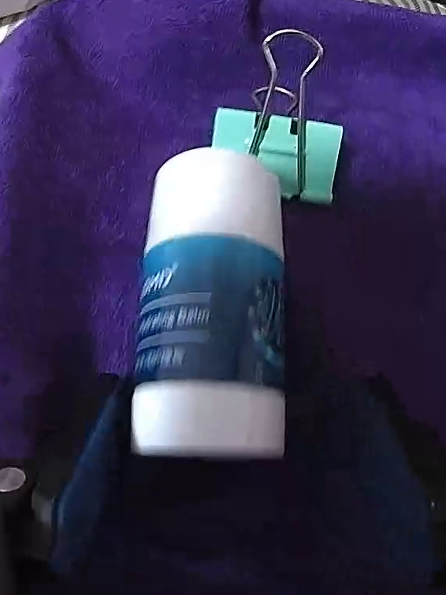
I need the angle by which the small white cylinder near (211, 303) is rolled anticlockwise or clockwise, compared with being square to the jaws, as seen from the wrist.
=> 2 deg clockwise.
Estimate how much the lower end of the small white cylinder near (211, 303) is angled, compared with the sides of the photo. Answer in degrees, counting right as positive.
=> -3
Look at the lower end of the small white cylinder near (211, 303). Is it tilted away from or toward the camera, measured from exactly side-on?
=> Toward.
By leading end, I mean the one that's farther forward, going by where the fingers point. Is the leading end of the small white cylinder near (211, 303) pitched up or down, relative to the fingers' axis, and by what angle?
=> 50 deg up.
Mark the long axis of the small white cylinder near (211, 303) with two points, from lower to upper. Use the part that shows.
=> (204, 457) and (219, 148)
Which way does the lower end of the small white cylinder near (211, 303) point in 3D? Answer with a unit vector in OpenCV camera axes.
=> [-0.04, 0.94, -0.35]
